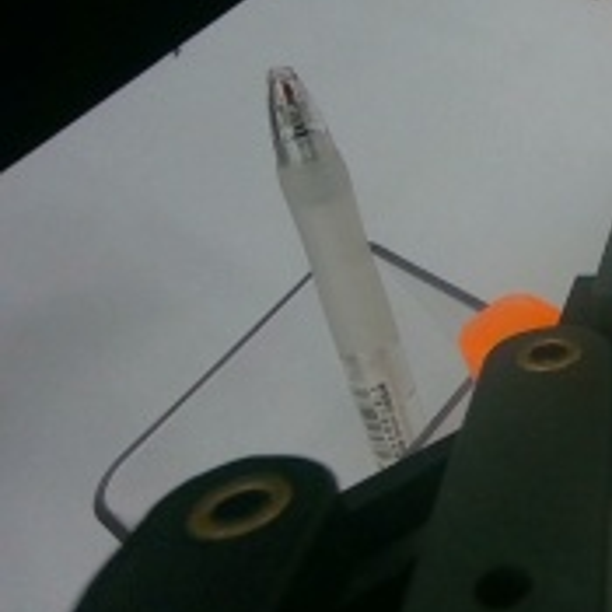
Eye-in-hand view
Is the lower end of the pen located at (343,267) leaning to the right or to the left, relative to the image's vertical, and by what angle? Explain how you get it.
Ends: lower (405,457); upper (278,68)
Result: right by 18°
